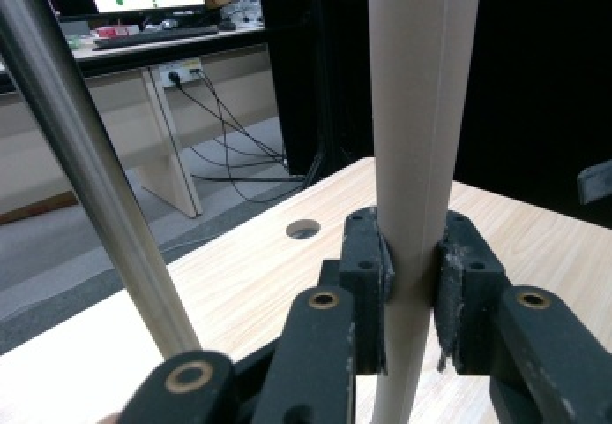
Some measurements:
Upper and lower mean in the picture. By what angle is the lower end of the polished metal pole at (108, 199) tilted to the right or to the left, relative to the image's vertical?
27 degrees right
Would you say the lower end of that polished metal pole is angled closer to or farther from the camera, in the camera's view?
Farther
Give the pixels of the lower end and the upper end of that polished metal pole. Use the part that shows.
(185, 355) and (7, 0)
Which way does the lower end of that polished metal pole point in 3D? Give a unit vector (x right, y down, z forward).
(0.15, 0.85, 0.51)
